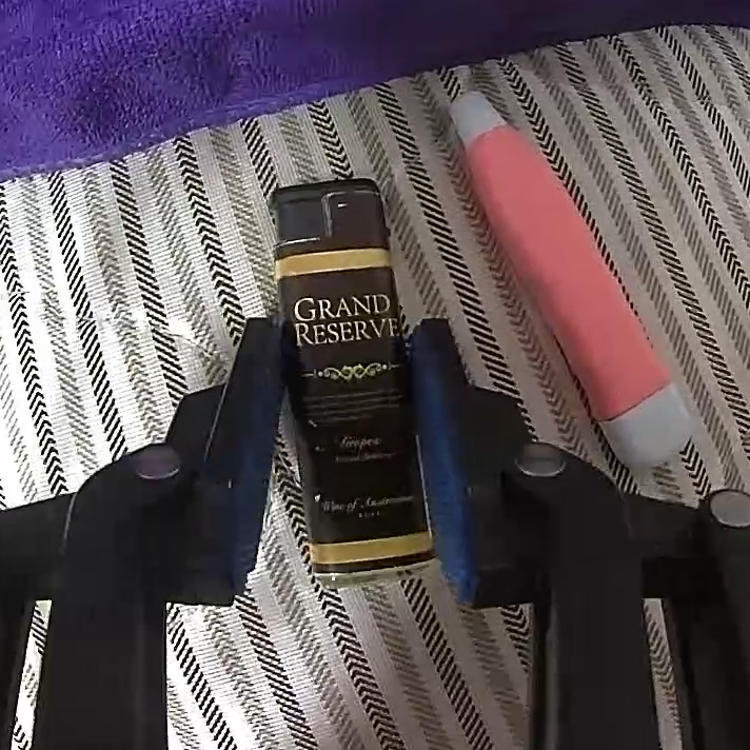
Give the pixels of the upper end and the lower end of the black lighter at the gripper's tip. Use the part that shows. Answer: (330, 181) and (371, 582)
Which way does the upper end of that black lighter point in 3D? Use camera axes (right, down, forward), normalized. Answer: x=-0.11, y=-0.99, z=0.13
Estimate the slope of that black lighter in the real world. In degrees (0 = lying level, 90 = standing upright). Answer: 1 deg.
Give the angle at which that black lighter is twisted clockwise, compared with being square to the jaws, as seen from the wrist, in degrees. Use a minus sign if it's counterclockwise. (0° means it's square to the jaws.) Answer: -7
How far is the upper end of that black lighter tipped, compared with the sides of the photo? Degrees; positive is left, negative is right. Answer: 6
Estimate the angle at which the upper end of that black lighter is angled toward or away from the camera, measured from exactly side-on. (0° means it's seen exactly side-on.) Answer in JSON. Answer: {"direction": "away", "degrees": 8}
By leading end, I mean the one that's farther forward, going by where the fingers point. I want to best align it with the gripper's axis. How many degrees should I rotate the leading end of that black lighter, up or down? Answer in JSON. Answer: {"turn": "down", "degrees": 49}
